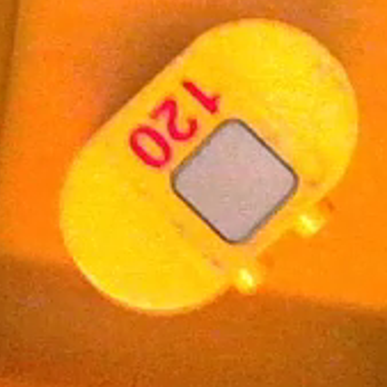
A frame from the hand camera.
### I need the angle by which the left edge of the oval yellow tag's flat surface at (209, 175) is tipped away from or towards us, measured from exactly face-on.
Towards by 2°.

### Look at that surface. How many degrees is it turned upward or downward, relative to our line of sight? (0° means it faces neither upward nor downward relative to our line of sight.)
Down by 8°.

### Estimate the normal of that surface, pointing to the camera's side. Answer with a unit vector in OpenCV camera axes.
[0.02, 0.15, -0.99]

